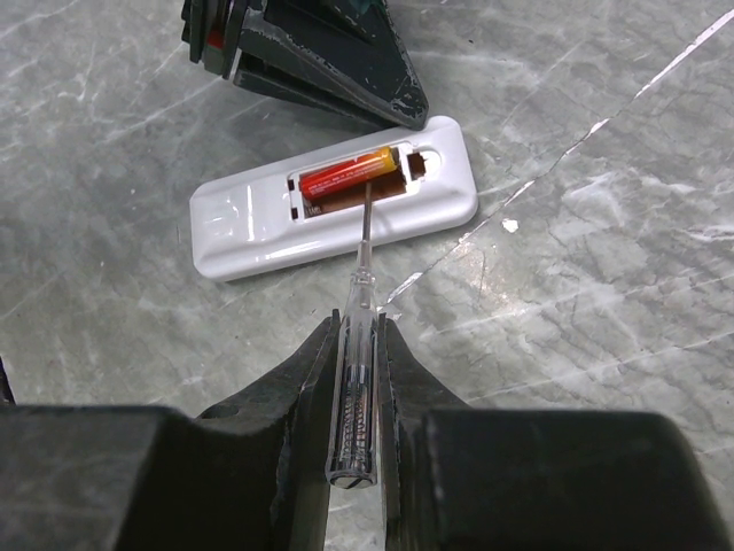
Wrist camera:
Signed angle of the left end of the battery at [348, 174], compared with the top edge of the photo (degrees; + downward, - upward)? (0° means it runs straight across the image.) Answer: 21
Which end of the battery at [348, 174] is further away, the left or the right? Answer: left
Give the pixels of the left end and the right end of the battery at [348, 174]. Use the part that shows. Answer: [301, 191] and [395, 156]
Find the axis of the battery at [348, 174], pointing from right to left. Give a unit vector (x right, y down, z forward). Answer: [-0.93, 0.31, 0.19]
